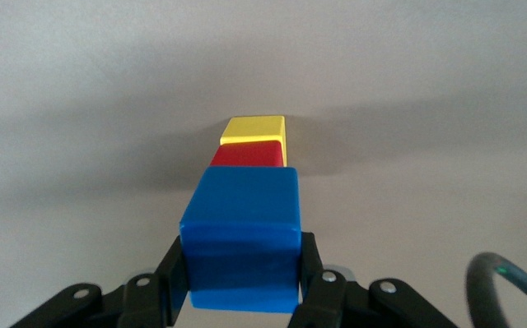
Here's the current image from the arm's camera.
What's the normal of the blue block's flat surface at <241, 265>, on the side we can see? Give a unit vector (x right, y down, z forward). x=-0.07, y=0.37, z=-0.92
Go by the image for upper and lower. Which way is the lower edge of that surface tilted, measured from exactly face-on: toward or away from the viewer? Away
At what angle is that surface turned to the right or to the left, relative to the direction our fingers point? 5° left
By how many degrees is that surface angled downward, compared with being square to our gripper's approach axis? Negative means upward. 10
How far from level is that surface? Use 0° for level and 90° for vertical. 6°
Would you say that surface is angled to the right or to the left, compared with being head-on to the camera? Left
